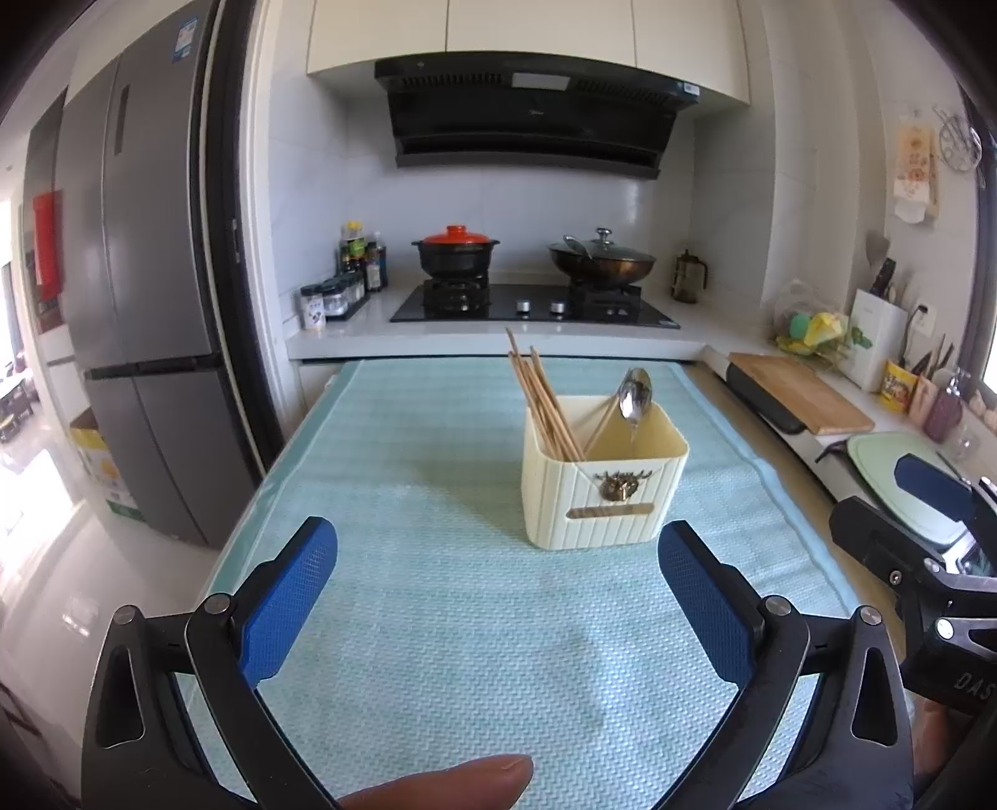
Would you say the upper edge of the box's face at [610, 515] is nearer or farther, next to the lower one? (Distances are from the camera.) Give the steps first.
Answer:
Normal (right, down, forward): (0.04, 0.50, -0.86)
Result: nearer
